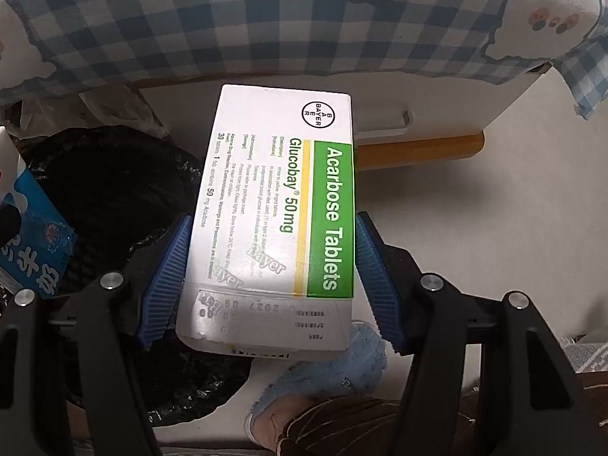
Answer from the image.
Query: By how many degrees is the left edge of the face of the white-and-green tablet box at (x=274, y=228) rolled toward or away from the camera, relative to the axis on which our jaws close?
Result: 0°.
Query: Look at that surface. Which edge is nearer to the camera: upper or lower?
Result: Lower.
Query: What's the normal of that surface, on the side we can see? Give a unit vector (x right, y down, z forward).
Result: [0.08, -0.27, -0.96]
